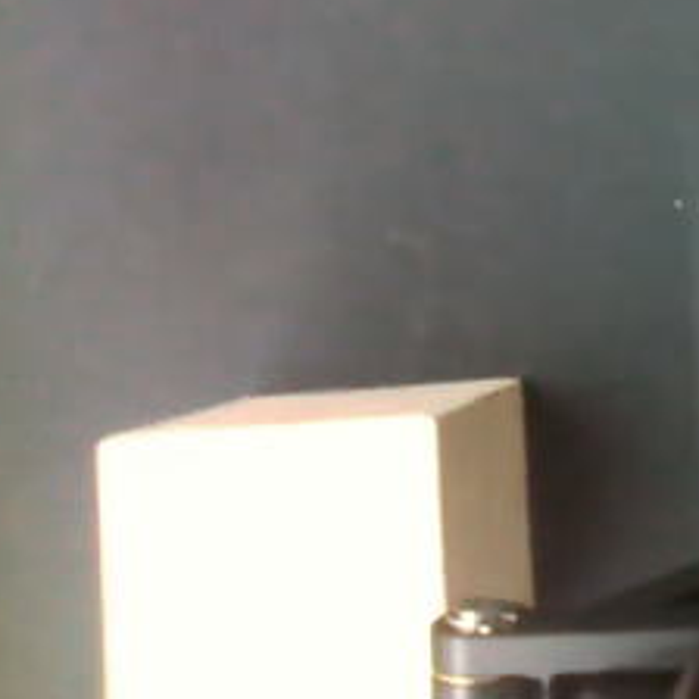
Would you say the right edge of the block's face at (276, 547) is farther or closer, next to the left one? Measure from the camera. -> closer
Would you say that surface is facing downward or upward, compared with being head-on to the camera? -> down
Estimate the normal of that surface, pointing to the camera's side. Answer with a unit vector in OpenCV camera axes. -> (-0.34, 0.08, -0.94)
